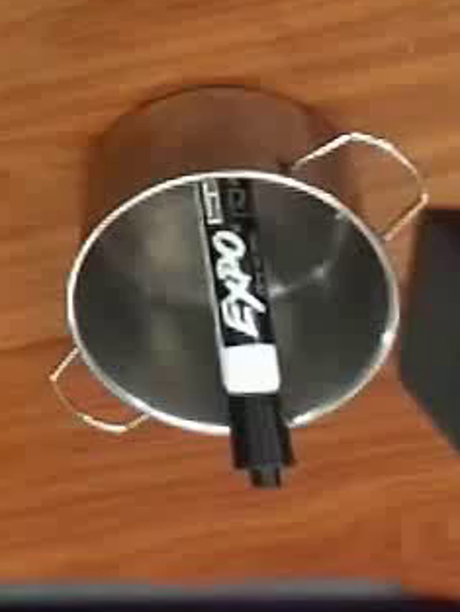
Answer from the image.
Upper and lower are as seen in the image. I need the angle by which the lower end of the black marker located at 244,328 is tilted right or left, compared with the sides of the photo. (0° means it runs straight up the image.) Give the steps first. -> Ends: lower 265,486; upper 225,176
Result: right by 7 degrees
